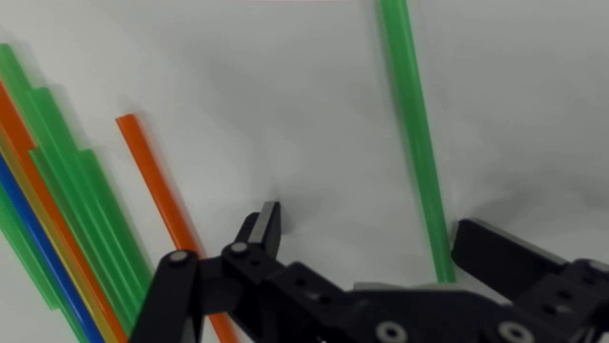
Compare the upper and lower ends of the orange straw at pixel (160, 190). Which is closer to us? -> upper
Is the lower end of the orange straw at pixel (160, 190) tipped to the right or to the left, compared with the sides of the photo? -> right
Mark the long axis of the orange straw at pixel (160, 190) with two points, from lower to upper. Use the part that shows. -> (194, 261) and (125, 114)
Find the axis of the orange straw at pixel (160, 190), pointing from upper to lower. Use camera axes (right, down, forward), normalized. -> (0.28, 0.90, 0.33)
